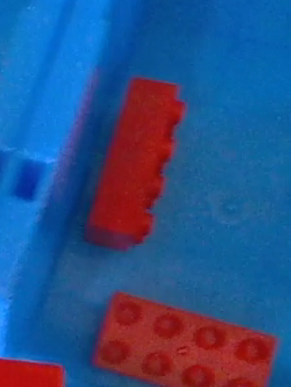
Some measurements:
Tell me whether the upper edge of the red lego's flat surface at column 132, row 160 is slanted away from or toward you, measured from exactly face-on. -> Away
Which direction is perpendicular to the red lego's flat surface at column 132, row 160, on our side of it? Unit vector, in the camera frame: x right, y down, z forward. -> (0.18, -0.29, -0.94)
